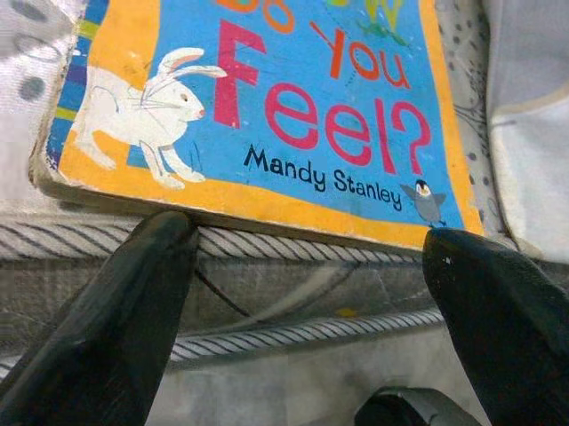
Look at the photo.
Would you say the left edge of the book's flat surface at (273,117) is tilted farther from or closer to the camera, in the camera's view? closer
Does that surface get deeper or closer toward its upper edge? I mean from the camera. deeper
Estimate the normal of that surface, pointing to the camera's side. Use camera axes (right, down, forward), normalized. (0.50, -0.30, -0.81)
